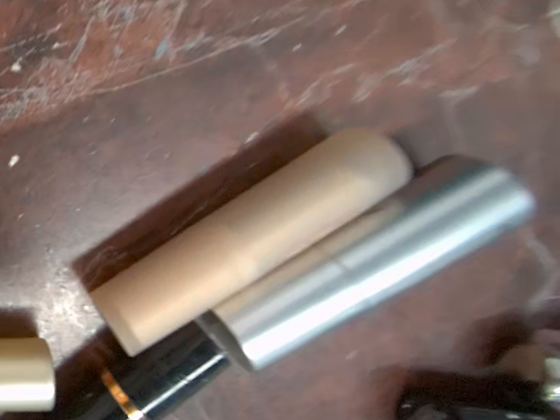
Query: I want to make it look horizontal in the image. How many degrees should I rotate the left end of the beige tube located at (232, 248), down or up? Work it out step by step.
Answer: Ends: left (108, 325); right (397, 145)
Result: Turn it up by 32 deg
